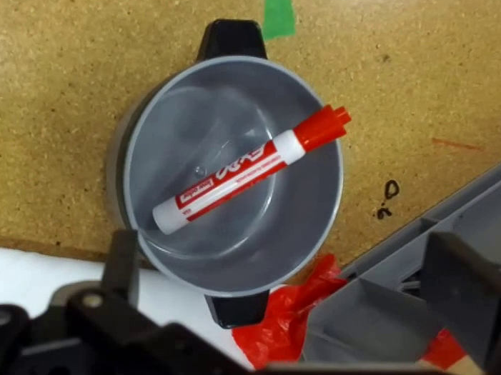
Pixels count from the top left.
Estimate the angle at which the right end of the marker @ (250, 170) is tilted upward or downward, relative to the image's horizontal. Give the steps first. Ends: right (347, 111); left (158, 226)
Result: Up by 31°
